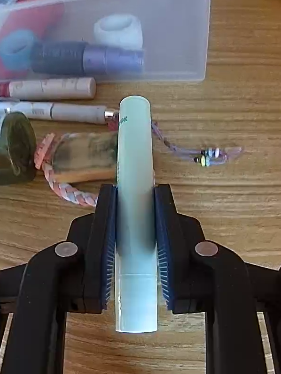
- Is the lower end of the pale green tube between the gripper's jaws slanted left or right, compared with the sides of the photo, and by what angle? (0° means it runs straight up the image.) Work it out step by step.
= Ends: lower (136, 332); upper (135, 96)
Result: 0 degrees
